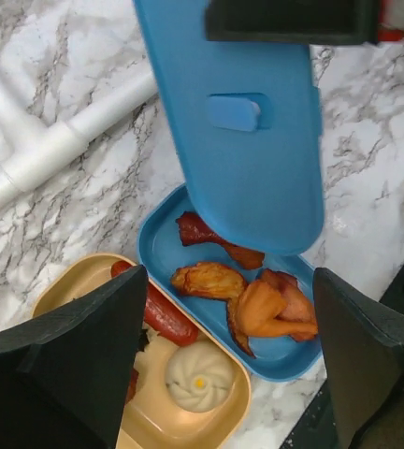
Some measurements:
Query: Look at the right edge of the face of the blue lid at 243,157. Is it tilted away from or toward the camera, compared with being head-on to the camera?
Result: Toward the camera
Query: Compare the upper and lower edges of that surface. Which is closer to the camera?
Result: The upper edge
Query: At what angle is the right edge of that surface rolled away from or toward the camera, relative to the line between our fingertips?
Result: 35° toward the camera
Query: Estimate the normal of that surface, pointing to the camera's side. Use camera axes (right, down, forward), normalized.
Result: x=-0.64, y=0.51, z=-0.58
